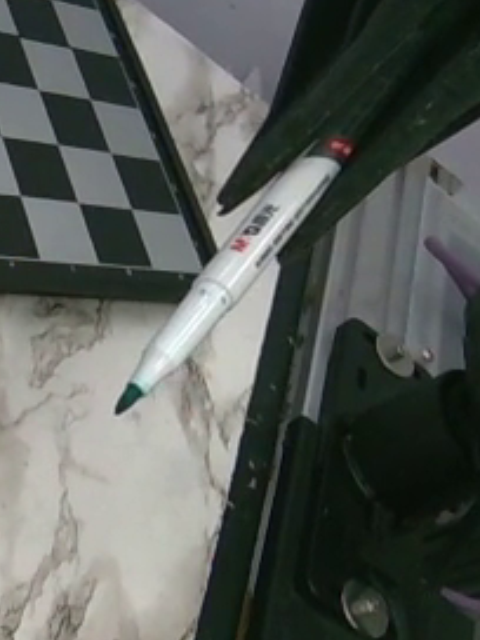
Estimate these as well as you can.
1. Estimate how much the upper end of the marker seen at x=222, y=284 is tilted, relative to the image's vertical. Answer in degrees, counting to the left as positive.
-40
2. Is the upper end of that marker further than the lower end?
yes
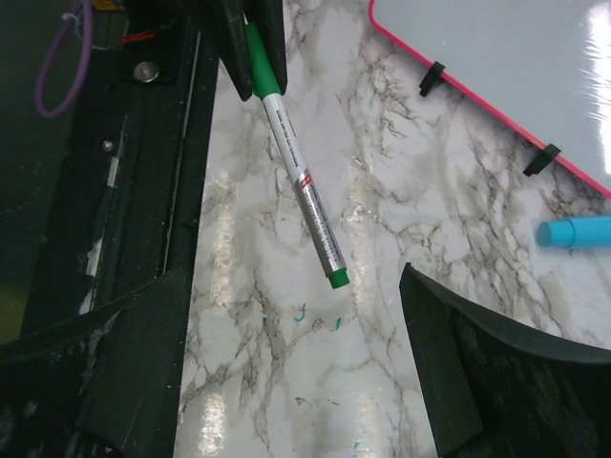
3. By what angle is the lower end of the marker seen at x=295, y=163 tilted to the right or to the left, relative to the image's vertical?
20 degrees right
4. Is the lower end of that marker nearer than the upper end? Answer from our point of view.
yes
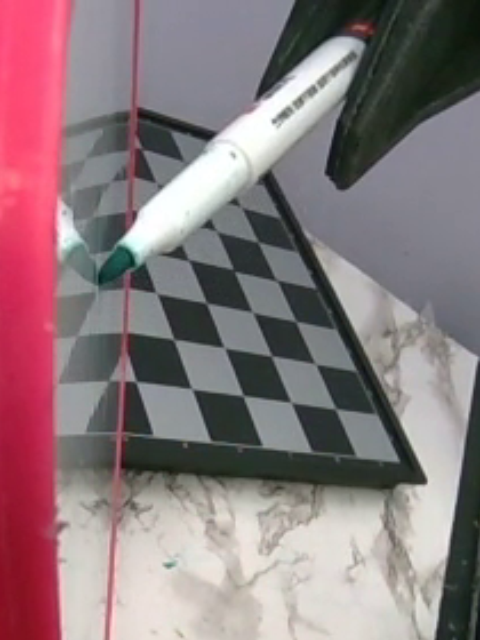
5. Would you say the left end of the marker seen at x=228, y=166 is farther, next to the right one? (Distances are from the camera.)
no
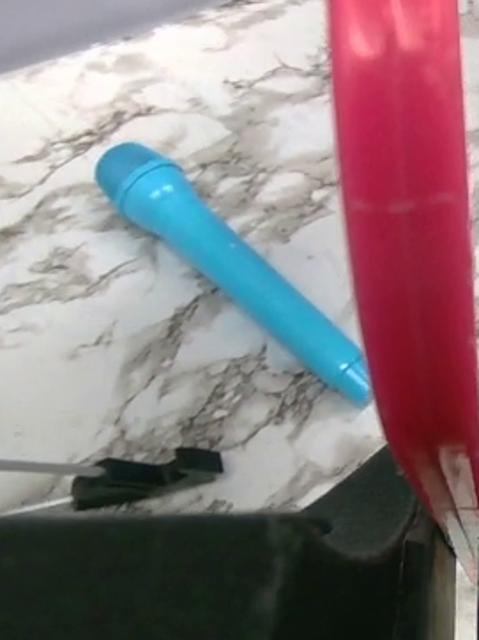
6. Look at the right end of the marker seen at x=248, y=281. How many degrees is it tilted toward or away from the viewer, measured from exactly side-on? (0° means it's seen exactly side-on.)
21 degrees toward
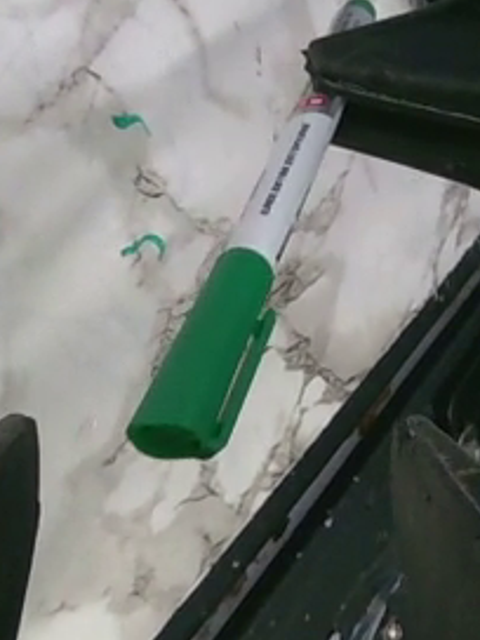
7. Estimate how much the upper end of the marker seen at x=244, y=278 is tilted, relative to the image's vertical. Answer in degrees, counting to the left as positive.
-22
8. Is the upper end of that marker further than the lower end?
yes
